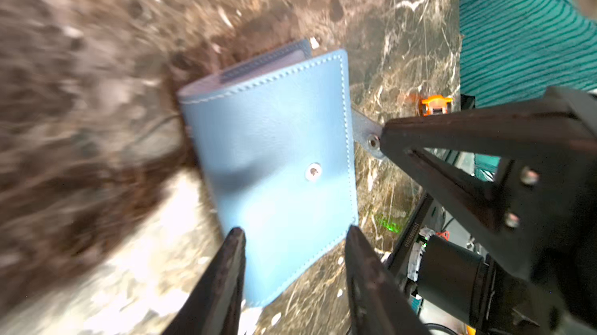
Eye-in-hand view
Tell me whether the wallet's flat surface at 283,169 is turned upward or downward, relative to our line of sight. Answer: Downward
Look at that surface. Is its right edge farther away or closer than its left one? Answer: Farther away
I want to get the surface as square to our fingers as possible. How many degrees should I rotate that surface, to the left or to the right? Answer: Turn it to the left by 31 degrees
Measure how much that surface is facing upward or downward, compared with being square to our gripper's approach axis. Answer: Upward by 13 degrees
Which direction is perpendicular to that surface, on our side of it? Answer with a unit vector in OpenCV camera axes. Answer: (0.53, 0.42, -0.74)
